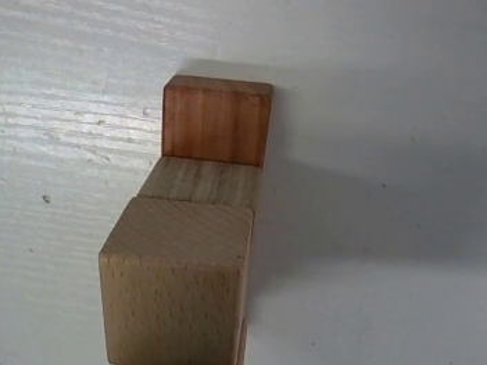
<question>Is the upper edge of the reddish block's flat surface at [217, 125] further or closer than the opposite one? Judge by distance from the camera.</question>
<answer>Closer.</answer>
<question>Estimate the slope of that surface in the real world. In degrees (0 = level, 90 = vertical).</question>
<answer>5 degrees.</answer>
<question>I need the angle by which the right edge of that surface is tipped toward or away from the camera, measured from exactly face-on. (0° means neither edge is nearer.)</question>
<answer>5 degrees toward the camera.</answer>
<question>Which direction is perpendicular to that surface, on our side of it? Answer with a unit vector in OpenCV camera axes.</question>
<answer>(-0.04, 0.29, -0.96)</answer>
